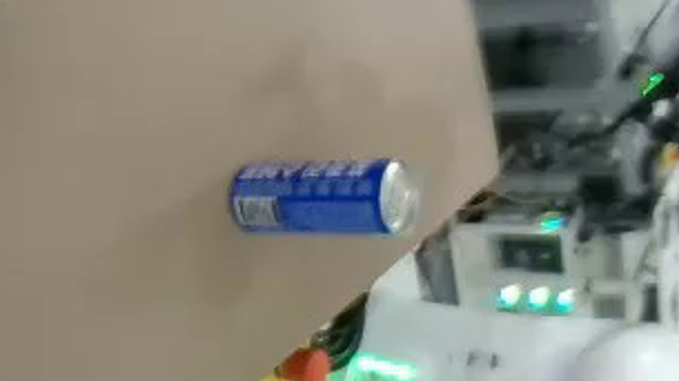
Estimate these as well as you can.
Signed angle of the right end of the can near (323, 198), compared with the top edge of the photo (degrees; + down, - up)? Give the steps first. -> Ends: right (417, 200); left (230, 198)
Result: 1
